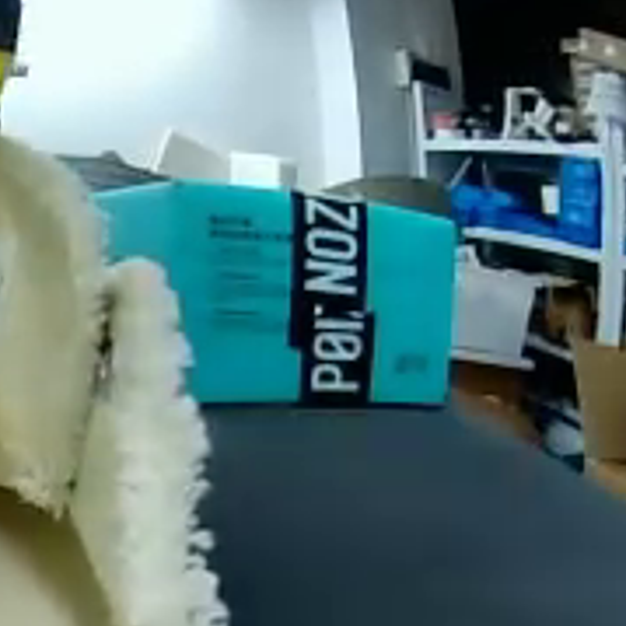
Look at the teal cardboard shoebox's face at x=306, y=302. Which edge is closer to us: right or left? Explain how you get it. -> Normal (right, down, forward): [0.51, 0.14, -0.85]
Result: left
